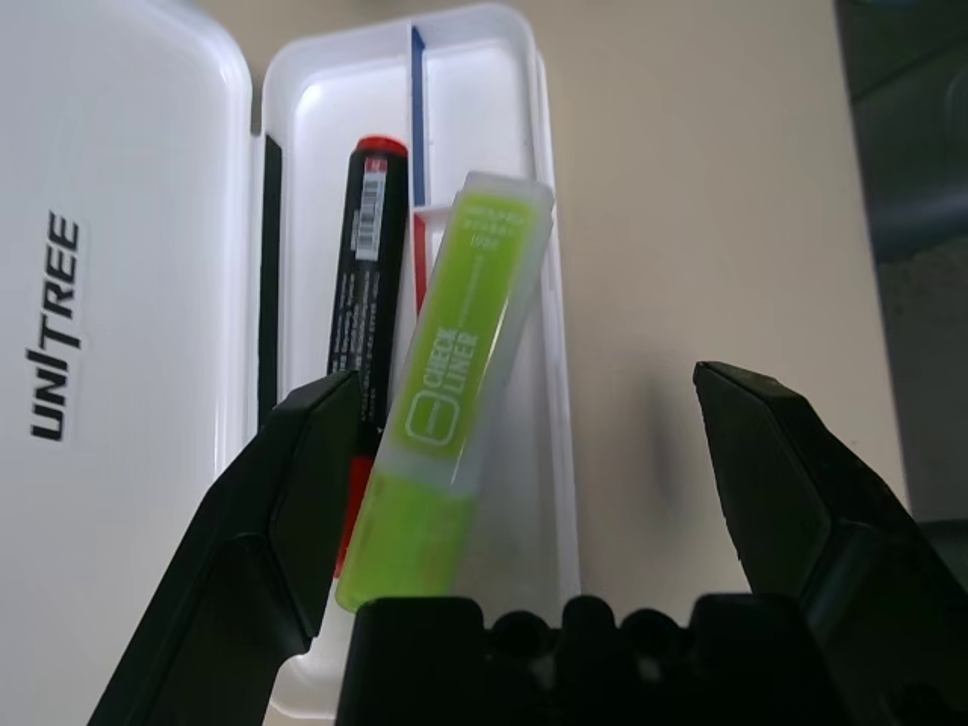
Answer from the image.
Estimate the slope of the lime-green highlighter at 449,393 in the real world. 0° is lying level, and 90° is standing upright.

2°

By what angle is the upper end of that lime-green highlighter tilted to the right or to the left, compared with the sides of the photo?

to the right by 16°

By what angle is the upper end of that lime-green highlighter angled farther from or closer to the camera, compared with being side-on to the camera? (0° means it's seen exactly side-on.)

farther from the camera by 1°

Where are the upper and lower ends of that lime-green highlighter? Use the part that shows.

512,175 and 383,620

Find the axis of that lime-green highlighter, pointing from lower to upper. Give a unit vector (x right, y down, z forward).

[0.27, -0.96, 0.08]

